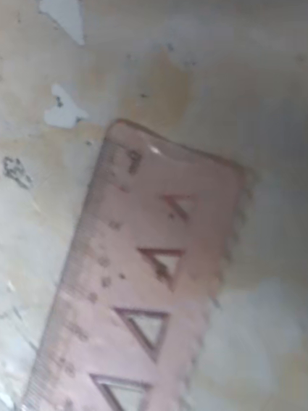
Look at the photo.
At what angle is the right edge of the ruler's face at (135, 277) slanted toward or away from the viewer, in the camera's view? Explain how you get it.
Normal (right, down, forward): (-0.07, 0.15, -0.99)
Result: toward by 7°
